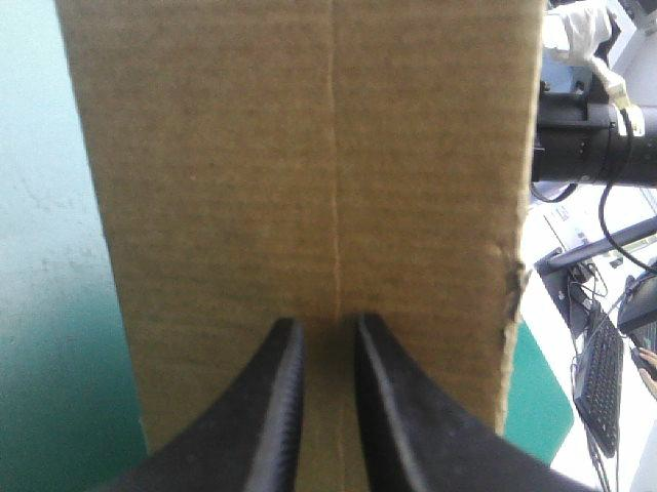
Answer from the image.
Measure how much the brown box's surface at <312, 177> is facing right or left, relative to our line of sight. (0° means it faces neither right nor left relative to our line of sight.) left by 15 deg
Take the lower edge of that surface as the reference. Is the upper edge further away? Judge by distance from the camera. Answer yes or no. no
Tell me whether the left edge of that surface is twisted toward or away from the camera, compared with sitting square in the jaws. away
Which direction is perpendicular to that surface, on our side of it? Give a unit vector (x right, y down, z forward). (-0.22, 0.36, -0.91)
